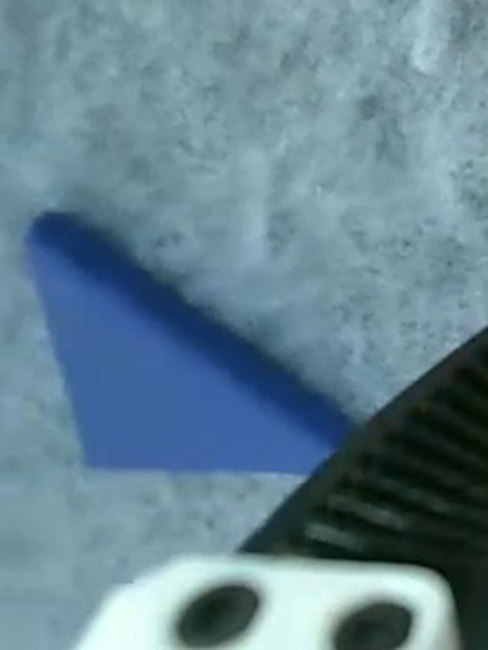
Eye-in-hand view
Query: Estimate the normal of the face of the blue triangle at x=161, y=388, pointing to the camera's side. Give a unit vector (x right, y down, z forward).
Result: (-0.31, 0.57, -0.76)
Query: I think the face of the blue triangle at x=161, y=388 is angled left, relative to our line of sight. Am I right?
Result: yes
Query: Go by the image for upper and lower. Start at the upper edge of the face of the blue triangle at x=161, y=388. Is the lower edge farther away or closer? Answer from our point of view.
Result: farther away
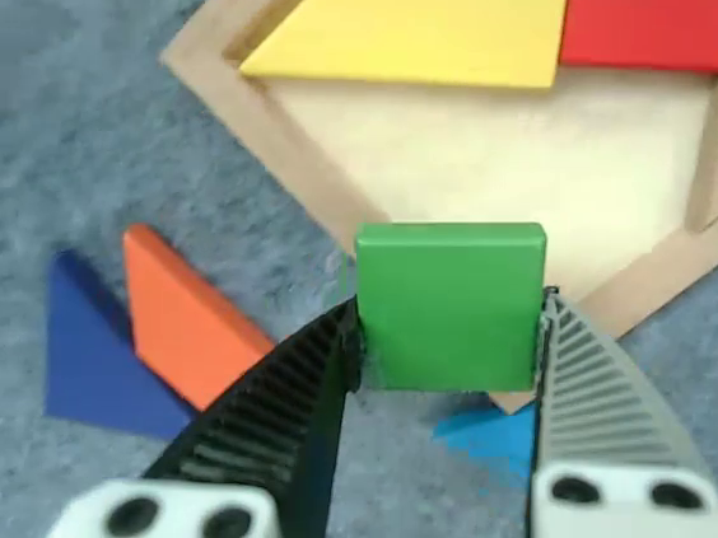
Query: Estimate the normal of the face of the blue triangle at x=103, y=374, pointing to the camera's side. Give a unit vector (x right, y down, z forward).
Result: (-0.09, 0.35, -0.93)
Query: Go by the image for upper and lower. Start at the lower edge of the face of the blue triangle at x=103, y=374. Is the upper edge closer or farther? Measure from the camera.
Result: closer
